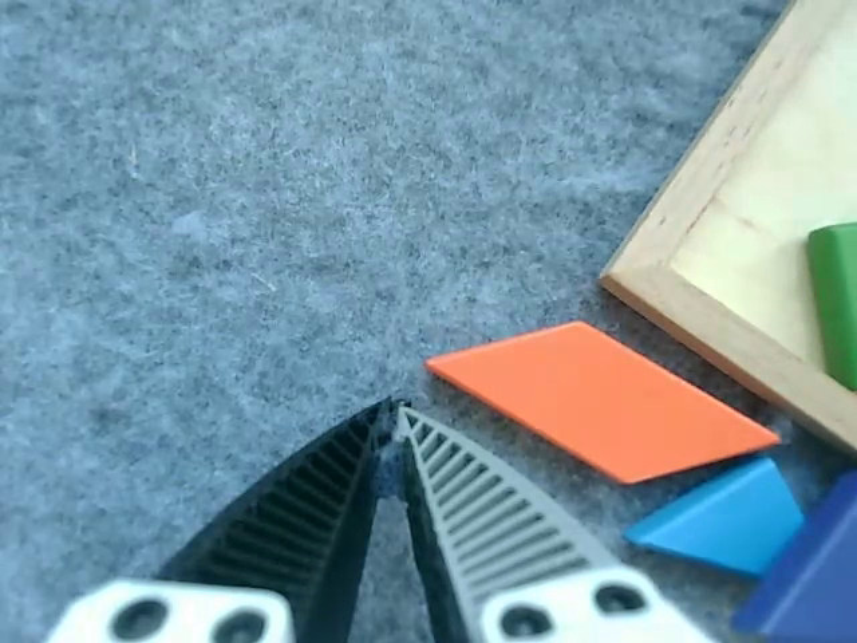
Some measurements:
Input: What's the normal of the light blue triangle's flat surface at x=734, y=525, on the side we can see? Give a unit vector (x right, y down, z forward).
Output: x=0.04, y=-0.16, z=-0.99
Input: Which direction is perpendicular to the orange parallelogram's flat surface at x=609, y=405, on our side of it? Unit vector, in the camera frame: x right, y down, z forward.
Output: x=0.01, y=-0.09, z=-1.00
